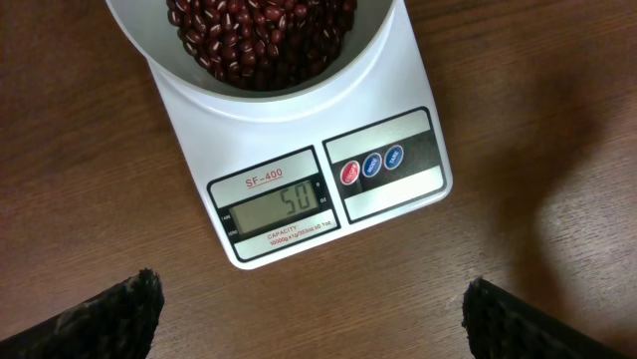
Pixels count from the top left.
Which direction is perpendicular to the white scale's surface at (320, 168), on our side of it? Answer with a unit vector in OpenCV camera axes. (0.10, 0.18, -0.98)
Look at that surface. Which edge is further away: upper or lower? lower
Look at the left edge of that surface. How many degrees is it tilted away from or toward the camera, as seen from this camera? 7 degrees toward
